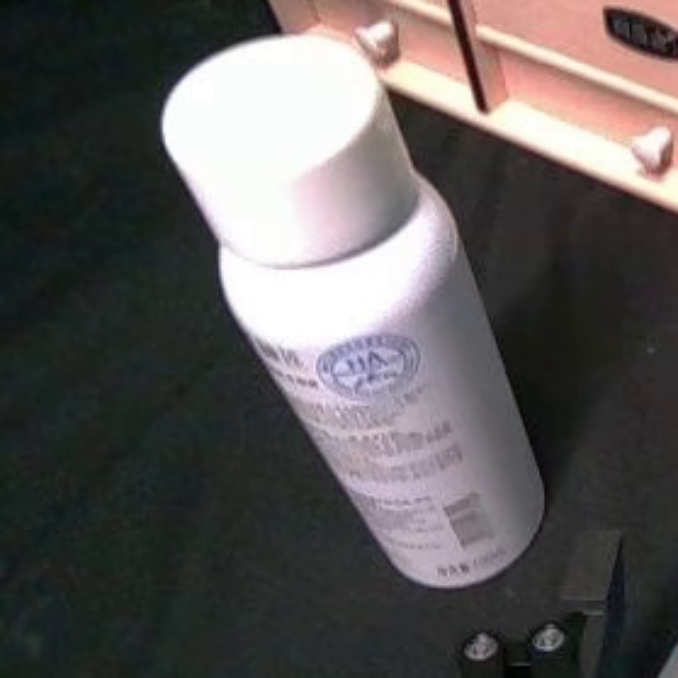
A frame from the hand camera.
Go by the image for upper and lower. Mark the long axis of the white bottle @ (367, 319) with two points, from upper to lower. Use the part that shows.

(237, 45) and (490, 576)

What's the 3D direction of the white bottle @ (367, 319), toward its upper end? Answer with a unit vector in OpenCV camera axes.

x=-0.33, y=-0.69, z=-0.64

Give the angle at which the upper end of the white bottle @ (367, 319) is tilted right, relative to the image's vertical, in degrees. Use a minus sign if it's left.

-25

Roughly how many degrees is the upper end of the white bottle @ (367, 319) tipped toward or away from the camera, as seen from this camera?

toward the camera by 43 deg

